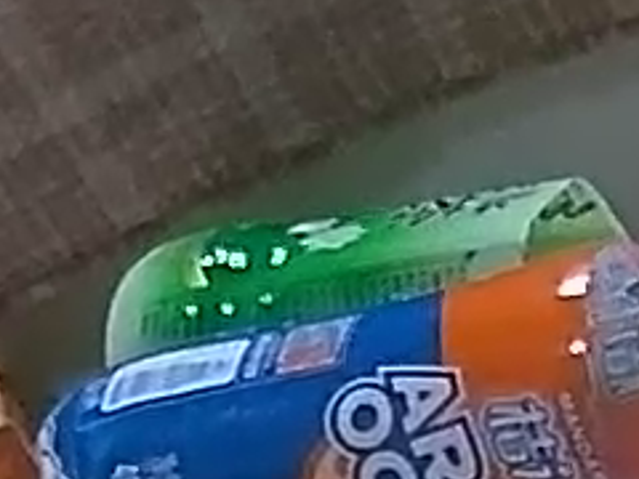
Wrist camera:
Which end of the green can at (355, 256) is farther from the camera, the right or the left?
the left end

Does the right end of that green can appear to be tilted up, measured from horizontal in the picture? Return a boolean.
true

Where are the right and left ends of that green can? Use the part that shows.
(618, 213) and (96, 315)

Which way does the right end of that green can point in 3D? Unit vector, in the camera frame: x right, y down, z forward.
[0.84, -0.19, -0.50]

